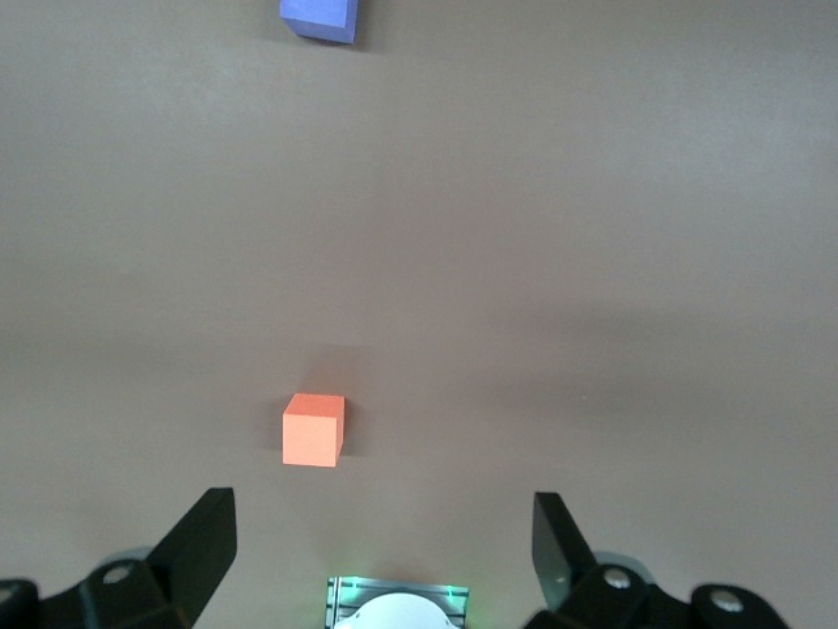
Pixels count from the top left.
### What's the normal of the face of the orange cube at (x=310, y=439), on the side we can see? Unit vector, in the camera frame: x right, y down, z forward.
x=0.01, y=0.25, z=-0.97

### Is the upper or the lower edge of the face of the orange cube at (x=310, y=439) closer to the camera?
Upper.

